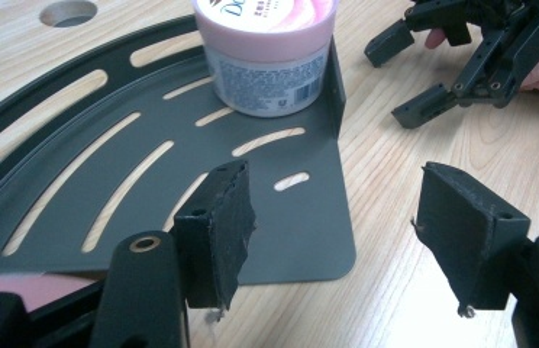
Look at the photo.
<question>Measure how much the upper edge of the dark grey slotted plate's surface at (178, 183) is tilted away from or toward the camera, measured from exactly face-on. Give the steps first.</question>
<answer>Normal (right, down, forward): (-0.03, -0.56, -0.83)
Result: Away by 33°</answer>
